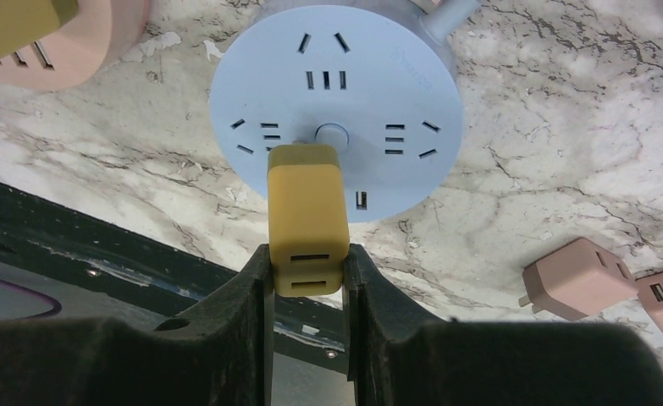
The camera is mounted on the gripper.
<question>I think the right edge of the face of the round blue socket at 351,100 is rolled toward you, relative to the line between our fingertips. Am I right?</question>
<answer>Yes.</answer>
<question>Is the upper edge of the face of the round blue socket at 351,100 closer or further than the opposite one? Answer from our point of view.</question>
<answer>Closer.</answer>
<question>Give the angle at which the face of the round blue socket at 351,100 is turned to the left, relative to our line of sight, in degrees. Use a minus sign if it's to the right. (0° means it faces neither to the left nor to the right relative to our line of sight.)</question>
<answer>7</answer>
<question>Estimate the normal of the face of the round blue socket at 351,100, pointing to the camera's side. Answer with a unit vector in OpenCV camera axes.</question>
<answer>[-0.14, 0.71, -0.69]</answer>
